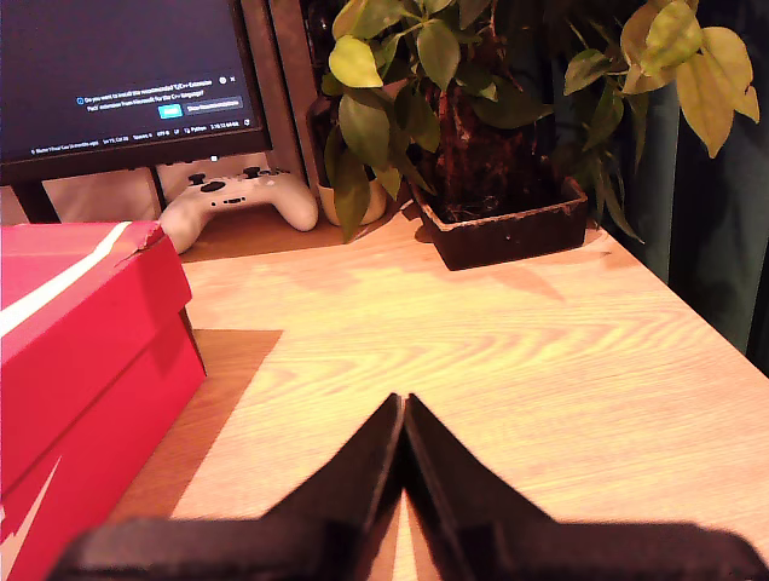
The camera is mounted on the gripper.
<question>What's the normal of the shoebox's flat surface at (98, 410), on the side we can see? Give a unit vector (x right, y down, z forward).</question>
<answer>[0.98, 0.08, -0.20]</answer>
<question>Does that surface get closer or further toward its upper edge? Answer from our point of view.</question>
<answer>Closer.</answer>
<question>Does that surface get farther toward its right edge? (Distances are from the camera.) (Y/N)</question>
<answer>Y</answer>
